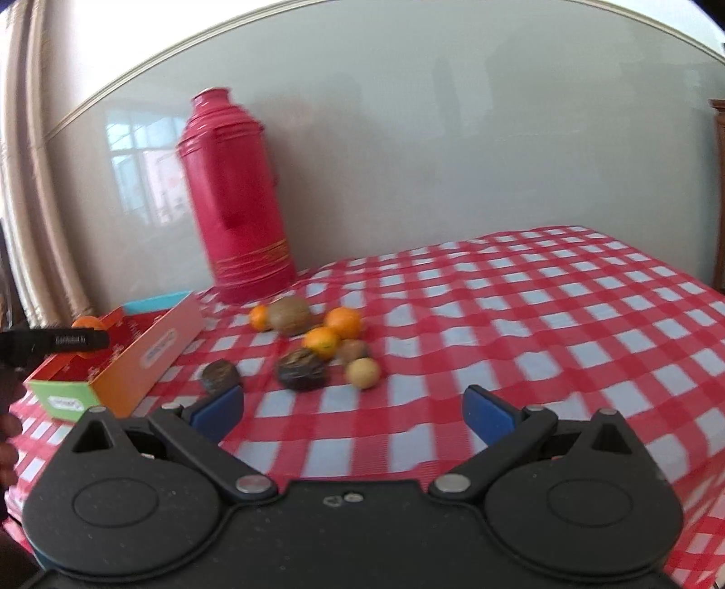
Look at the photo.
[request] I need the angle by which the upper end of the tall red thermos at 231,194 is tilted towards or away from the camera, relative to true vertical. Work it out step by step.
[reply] Ends: upper 214,87; lower 257,300
Axis, lower to upper (right, down, forward): (-0.15, -0.93, -0.35)
Up: (-0.19, -0.91, -0.37)
Result: 1 degree away
